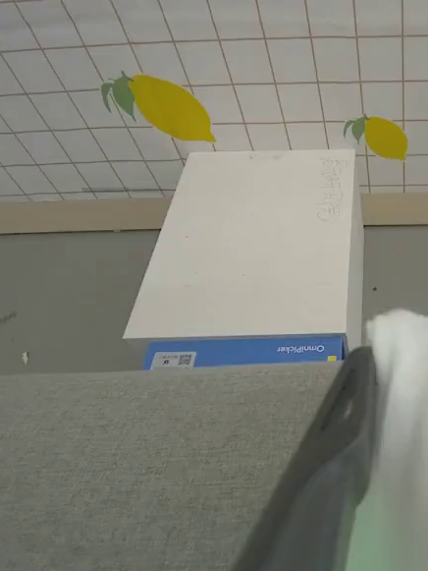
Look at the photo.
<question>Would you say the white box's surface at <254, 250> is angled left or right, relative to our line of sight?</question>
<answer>left</answer>
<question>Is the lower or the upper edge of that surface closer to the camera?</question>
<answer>lower</answer>
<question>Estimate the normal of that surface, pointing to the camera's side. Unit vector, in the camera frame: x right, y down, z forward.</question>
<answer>[-0.31, -0.63, -0.71]</answer>
